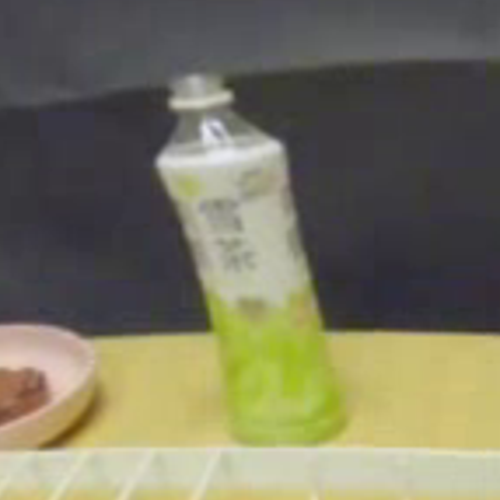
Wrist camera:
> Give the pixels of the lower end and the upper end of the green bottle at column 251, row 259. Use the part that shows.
column 297, row 447 and column 189, row 78
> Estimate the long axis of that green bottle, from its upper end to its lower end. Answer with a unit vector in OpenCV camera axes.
(0.19, 0.97, 0.13)
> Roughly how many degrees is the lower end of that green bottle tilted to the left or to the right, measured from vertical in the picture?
Right by 16°
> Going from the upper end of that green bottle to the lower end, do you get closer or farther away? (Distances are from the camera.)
Farther away
